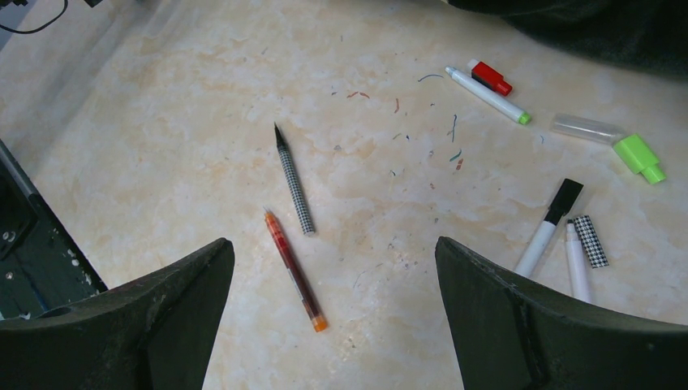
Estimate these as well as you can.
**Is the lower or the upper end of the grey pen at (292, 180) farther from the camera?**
Upper.

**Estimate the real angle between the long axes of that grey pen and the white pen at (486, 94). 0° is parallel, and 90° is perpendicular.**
22°.

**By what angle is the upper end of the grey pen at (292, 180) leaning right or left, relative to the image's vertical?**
Left by 18°.

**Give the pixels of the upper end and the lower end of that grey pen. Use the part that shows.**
(274, 124) and (310, 235)

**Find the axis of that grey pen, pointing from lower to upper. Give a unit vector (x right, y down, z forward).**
(-0.33, -0.88, 0.36)

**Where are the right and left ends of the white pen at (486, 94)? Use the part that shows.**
(528, 122) and (445, 68)

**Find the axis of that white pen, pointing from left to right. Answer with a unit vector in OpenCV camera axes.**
(0.63, 0.64, -0.43)

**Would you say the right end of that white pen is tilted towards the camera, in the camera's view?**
Yep.

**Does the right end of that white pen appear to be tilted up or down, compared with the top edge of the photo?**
Down.

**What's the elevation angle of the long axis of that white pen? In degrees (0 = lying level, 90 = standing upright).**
1°.

